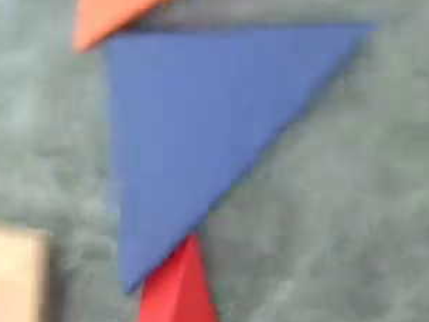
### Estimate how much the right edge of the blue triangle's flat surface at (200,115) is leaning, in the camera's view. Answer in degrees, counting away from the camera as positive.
-2

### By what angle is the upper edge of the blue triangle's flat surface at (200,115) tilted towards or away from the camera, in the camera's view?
Away from the camera by 4 degrees

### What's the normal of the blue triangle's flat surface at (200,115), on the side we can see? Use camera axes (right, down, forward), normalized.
[-0.01, 0.00, -1.00]

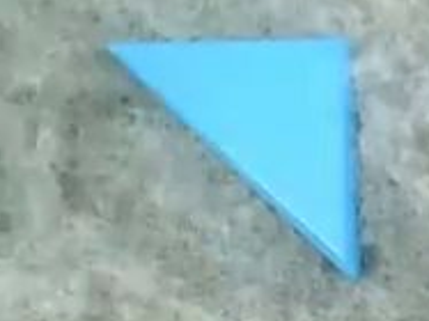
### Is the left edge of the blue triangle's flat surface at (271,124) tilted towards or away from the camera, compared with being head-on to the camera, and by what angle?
Away from the camera by 9 degrees

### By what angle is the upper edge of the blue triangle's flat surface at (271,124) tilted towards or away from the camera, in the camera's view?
Away from the camera by 7 degrees

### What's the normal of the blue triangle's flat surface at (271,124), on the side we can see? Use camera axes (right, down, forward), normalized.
[-0.22, -0.08, -0.97]

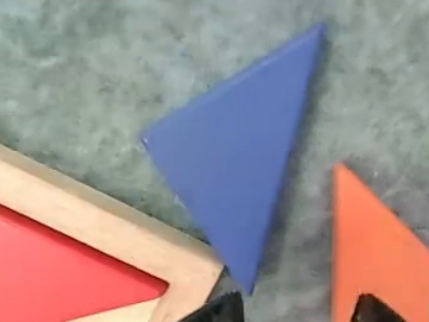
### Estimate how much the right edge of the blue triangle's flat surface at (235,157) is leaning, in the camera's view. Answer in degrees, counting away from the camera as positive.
-3

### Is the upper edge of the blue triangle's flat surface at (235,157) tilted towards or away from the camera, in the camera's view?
Towards the camera

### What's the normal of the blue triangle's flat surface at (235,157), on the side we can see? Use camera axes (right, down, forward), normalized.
[-0.09, 0.18, -0.98]

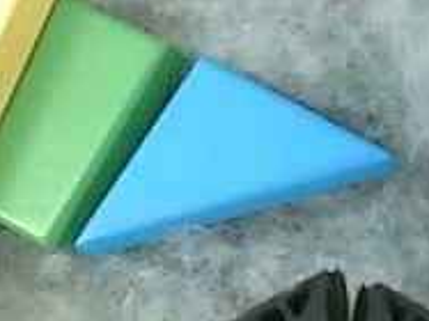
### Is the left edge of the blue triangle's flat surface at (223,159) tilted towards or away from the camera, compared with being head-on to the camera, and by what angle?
Away from the camera by 19 degrees

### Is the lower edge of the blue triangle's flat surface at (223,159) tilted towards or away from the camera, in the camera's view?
Towards the camera

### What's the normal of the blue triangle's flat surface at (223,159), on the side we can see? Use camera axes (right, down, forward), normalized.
[-0.32, -0.26, -0.91]

